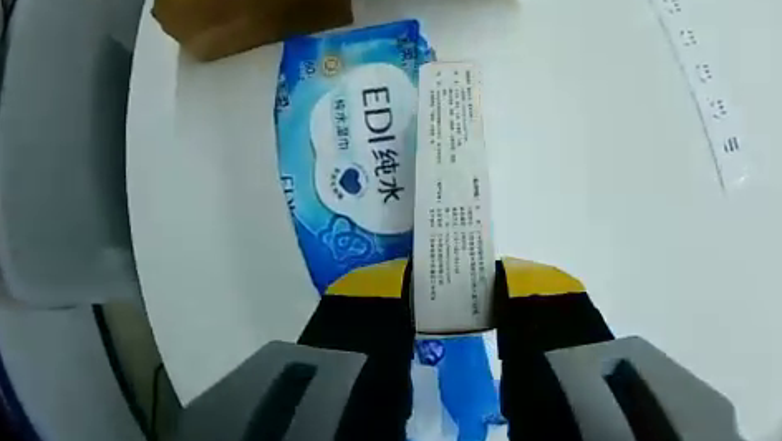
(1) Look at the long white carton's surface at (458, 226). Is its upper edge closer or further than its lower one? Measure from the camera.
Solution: further
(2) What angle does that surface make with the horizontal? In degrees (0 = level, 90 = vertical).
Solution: 14°
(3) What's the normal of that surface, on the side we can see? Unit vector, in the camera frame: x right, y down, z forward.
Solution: (-0.22, -0.21, -0.95)
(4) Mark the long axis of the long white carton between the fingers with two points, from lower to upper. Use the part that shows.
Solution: (457, 333) and (448, 63)
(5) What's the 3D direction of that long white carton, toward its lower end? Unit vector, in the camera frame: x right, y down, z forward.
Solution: (-0.03, 0.98, -0.20)
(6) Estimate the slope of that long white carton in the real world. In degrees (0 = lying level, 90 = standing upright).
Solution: 12°
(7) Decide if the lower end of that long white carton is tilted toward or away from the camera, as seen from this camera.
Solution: toward the camera
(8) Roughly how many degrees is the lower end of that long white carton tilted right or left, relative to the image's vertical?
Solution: 2° right
